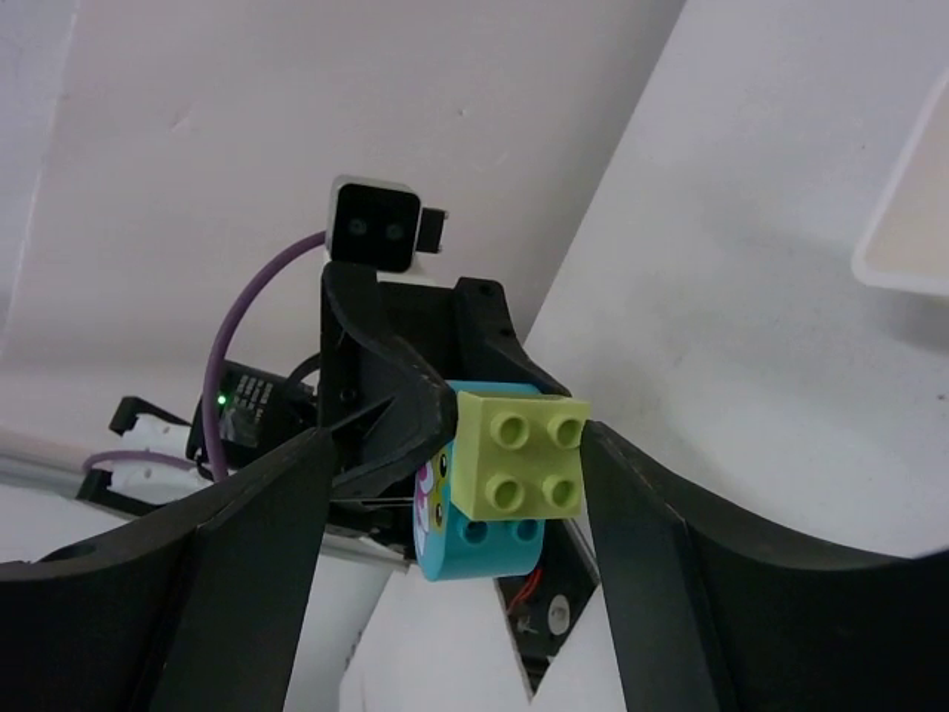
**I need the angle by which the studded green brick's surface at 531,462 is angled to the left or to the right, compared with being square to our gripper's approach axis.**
to the right by 16°

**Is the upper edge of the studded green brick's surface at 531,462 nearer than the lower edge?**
yes

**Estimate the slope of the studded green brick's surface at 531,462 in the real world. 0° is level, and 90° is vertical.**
86°

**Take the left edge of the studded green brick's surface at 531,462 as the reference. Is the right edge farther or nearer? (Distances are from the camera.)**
farther

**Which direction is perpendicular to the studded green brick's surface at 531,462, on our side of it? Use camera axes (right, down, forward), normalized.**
x=0.20, y=0.14, z=-0.97

